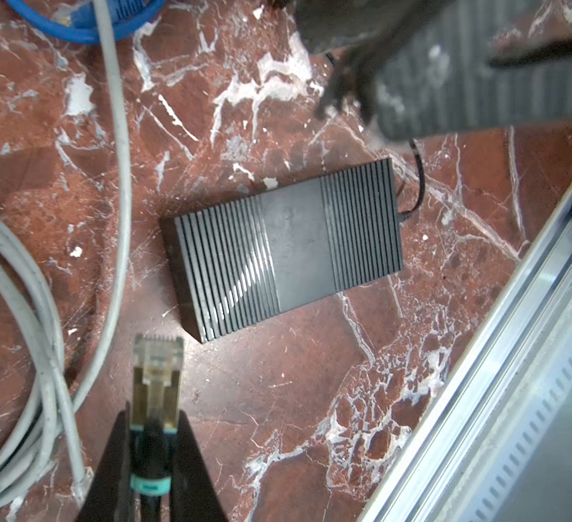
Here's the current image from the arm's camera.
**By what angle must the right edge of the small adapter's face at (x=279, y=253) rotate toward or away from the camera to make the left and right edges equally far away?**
Turn it toward the camera by 36 degrees.

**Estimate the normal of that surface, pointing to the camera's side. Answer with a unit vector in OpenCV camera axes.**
(0.60, 0.09, -0.79)

